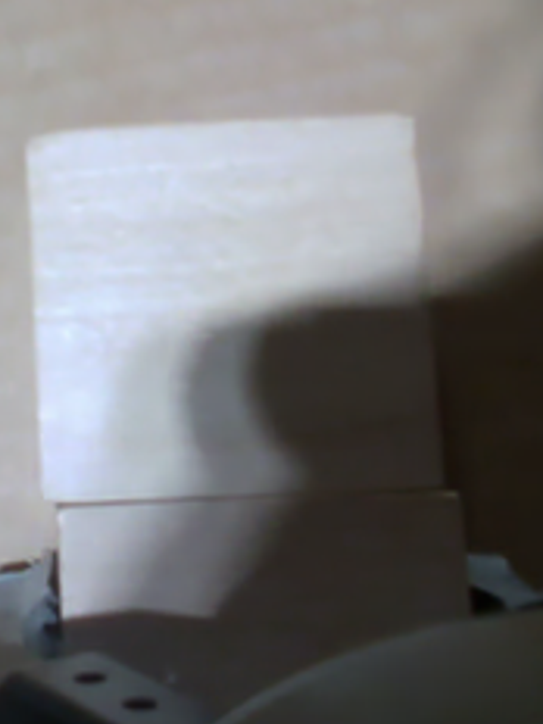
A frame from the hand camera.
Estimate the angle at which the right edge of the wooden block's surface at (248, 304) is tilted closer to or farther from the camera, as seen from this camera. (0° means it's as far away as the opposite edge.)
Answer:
farther by 5 degrees
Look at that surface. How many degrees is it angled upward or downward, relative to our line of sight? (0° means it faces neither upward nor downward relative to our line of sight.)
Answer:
up by 6 degrees
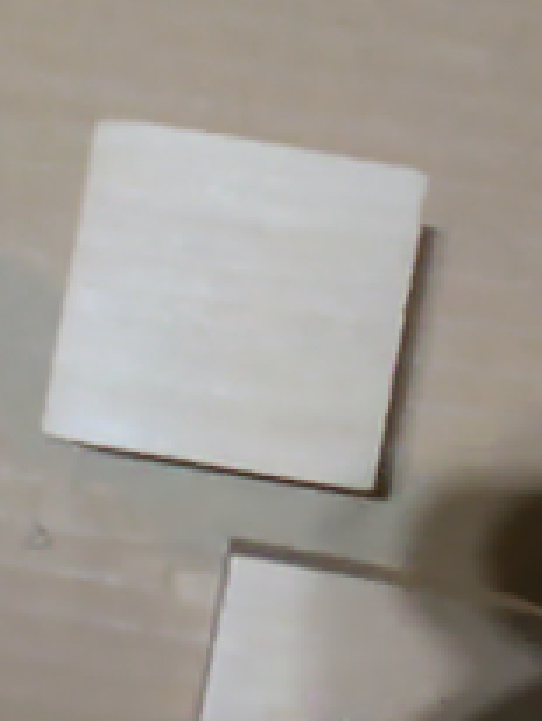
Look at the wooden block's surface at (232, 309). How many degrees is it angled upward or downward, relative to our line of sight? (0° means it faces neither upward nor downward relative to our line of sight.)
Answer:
up by 5 degrees
